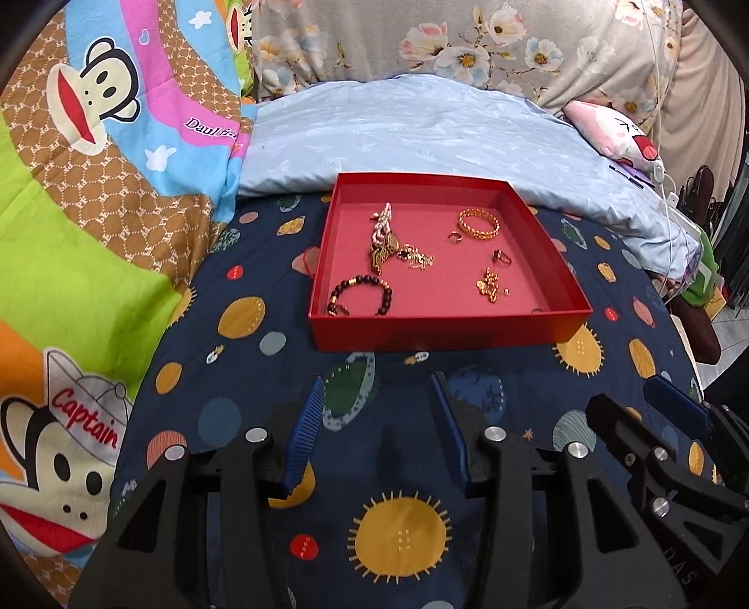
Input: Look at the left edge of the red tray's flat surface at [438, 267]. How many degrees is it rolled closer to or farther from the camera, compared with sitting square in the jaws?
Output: 0 deg
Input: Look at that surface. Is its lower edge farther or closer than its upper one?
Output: closer
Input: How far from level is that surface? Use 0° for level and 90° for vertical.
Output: 0 deg
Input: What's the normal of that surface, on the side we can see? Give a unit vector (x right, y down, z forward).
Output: x=0.01, y=-0.63, z=-0.77
